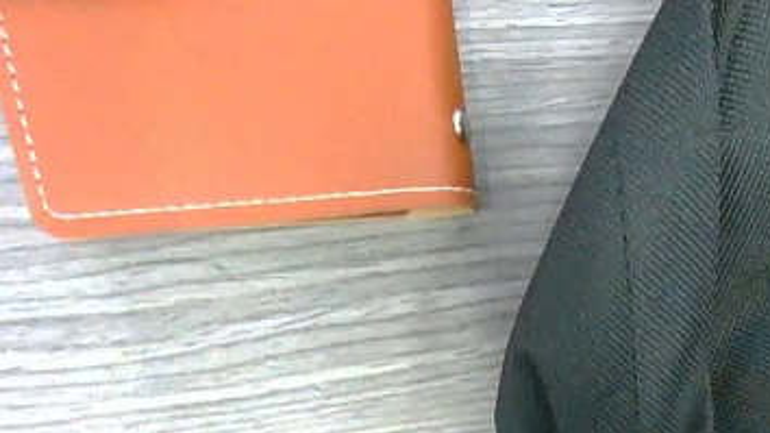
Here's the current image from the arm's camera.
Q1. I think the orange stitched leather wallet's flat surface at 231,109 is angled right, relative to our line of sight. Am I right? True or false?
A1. false

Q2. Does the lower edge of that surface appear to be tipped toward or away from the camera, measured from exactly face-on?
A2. toward

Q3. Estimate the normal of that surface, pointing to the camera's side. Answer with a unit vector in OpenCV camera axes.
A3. x=-0.10, y=-0.16, z=-0.98

